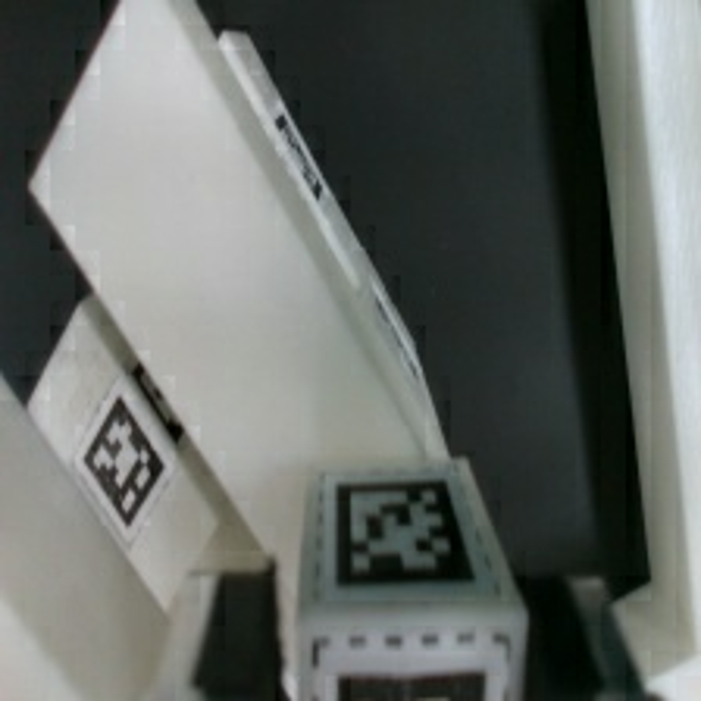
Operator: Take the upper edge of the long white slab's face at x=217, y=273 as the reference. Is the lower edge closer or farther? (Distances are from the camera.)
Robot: Farther
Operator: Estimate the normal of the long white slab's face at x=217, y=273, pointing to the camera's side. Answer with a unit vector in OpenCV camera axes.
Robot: [0.03, 0.29, -0.96]
